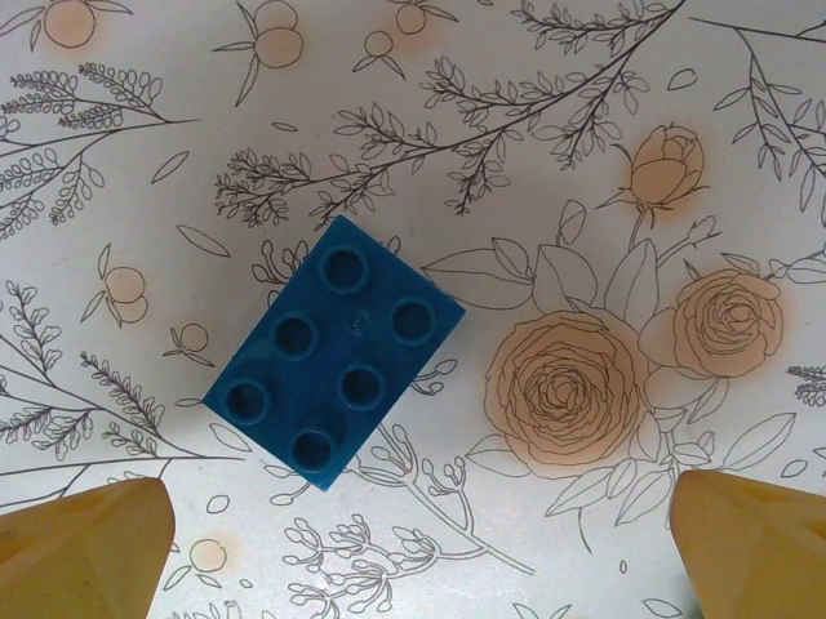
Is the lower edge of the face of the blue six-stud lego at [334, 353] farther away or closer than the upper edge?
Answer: Farther away
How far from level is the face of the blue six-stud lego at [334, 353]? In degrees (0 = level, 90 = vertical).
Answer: 1 degree
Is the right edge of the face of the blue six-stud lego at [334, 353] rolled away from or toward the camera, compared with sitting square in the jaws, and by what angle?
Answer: 0 degrees
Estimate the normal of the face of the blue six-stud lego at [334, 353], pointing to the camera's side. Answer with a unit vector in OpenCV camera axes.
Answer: x=-0.01, y=0.08, z=-1.00
